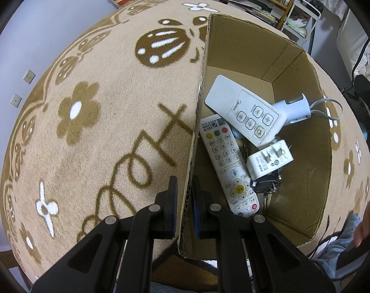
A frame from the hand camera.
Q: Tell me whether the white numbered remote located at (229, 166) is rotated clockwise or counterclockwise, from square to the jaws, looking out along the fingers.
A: CCW
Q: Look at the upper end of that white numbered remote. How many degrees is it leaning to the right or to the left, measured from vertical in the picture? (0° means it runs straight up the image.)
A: 20 degrees left
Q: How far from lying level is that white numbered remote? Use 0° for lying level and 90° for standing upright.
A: 1 degree
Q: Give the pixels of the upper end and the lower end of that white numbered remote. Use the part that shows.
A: (208, 115) and (246, 217)
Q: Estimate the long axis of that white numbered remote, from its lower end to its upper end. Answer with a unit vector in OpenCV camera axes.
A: (-0.35, -0.92, 0.15)
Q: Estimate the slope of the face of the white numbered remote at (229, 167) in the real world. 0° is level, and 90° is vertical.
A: 2 degrees
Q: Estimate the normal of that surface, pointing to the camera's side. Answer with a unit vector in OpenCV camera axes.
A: (0.00, -0.16, -0.99)
